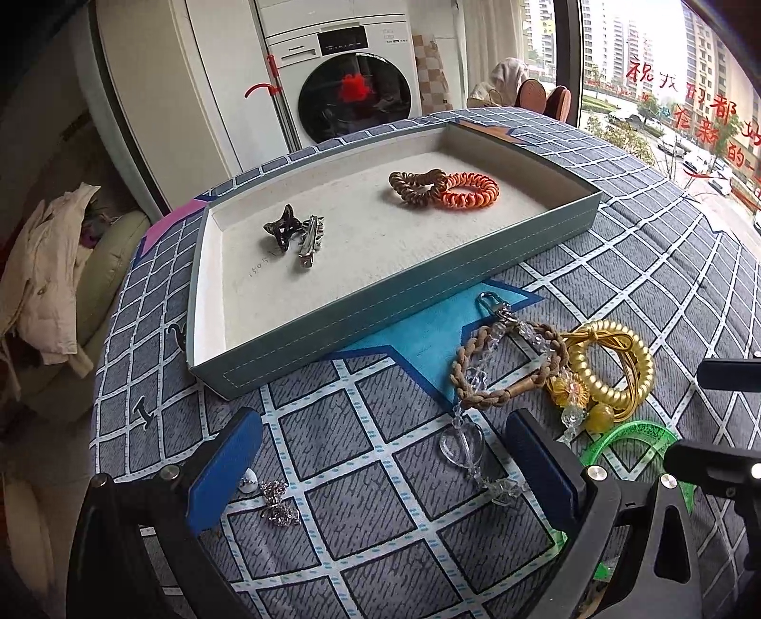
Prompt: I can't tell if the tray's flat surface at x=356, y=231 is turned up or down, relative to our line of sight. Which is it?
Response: Up

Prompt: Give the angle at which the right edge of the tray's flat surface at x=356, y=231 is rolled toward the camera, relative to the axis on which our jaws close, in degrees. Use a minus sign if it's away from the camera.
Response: 9

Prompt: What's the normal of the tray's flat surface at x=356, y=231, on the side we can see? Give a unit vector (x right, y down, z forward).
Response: x=-0.16, y=-0.63, z=-0.76

